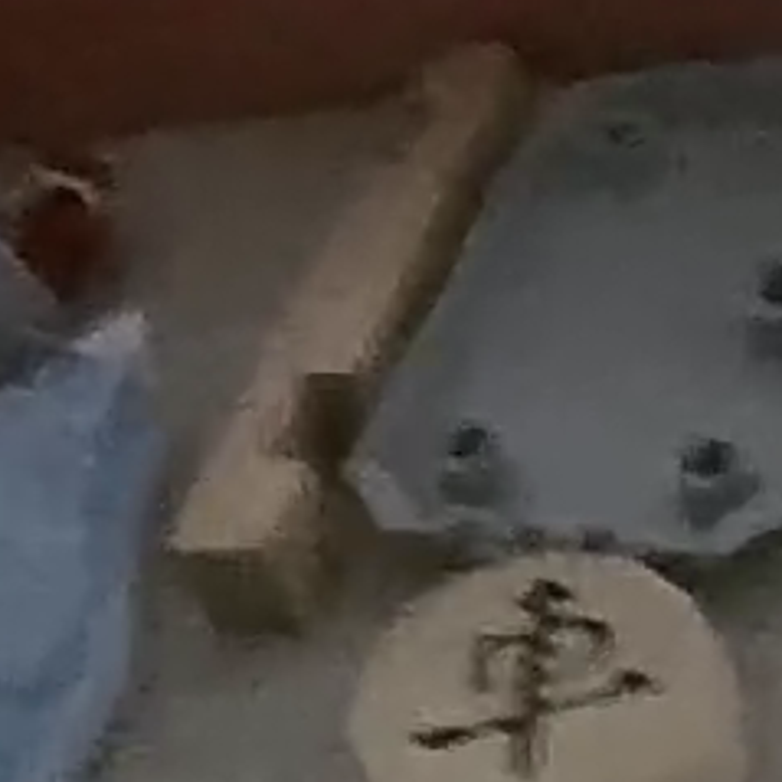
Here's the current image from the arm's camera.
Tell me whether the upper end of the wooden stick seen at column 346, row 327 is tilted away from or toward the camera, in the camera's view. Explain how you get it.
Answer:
Ends: upper column 494, row 44; lower column 207, row 615
Axis, lower to upper (right, down, forward): x=0.33, y=-0.71, z=0.62
Result: away from the camera
